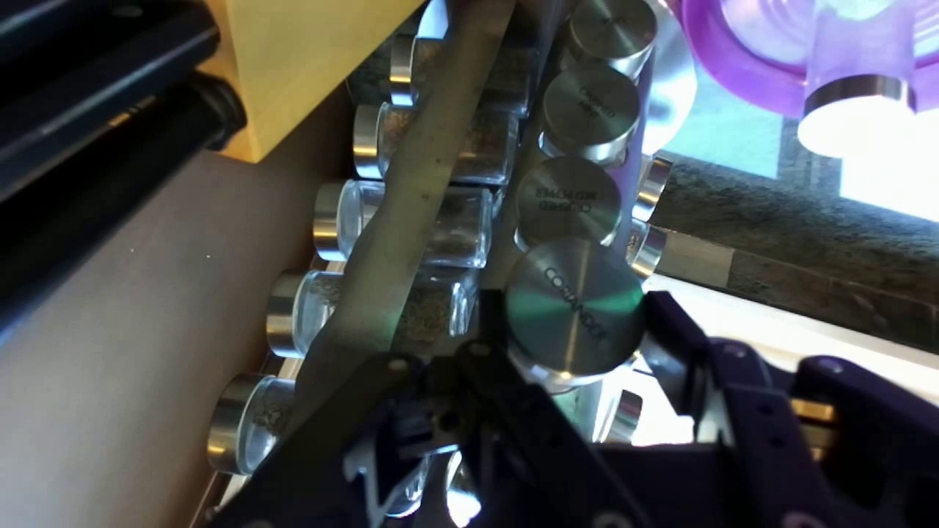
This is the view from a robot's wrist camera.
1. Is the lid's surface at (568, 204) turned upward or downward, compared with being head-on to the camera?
Up
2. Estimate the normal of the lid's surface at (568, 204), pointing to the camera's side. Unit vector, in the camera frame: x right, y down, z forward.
x=-0.09, y=-0.28, z=-0.96
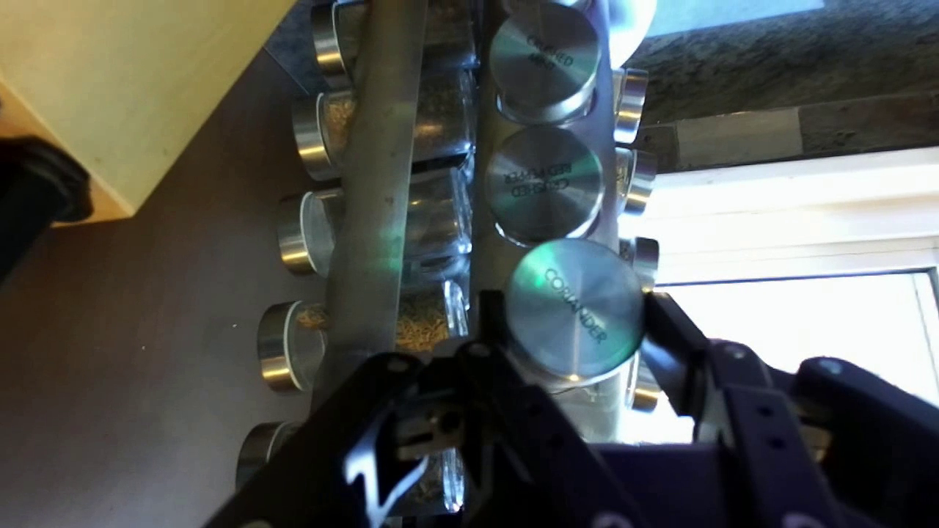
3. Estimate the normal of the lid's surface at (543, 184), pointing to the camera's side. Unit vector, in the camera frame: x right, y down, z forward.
x=-0.14, y=-0.17, z=-0.98
